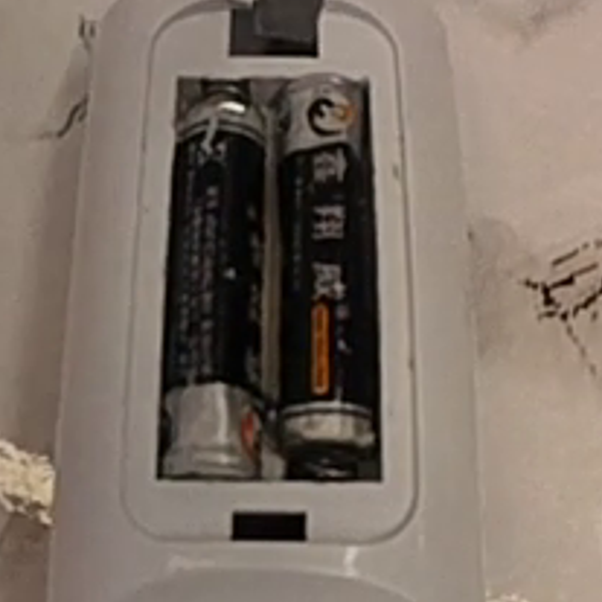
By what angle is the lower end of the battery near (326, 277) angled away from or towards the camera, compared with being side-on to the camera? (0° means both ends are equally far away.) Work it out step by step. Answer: Ends: lower (332, 478); upper (318, 76)
Axis, upper to lower (right, down, forward): (0.02, 0.92, -0.40)
Result: towards the camera by 26°
